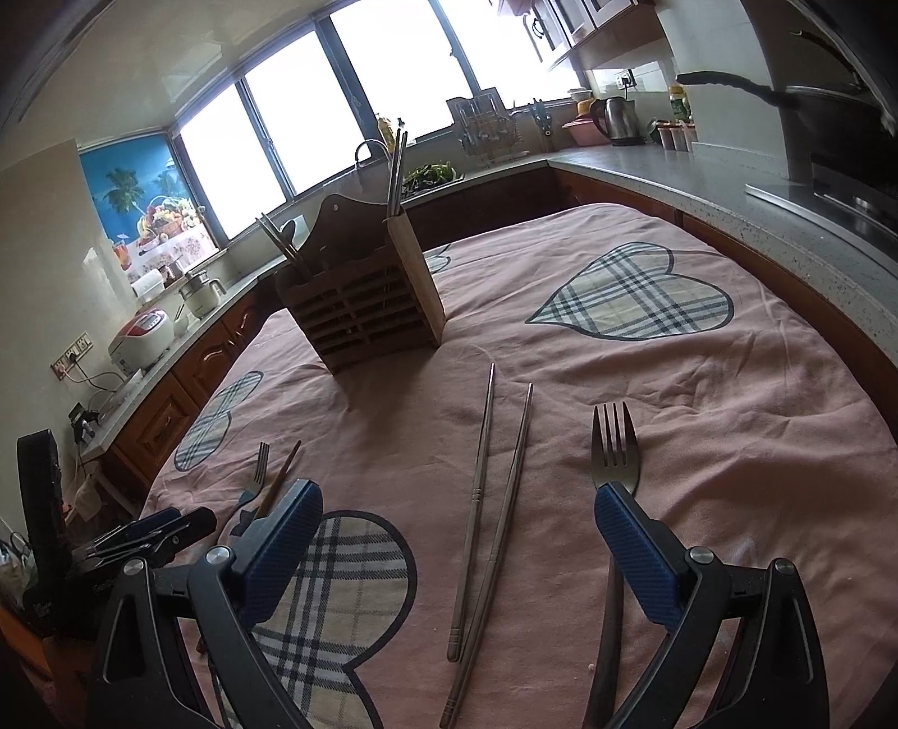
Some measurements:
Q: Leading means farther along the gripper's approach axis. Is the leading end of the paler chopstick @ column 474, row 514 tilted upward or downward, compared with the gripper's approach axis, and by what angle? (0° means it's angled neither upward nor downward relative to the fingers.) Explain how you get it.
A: Ends: upper column 493, row 363; lower column 450, row 661
Axis, lower to upper (right, down, forward): (0.17, -0.61, 0.78)
Fingers: (0.02, -0.20, 0.98)
Result: up by 26°
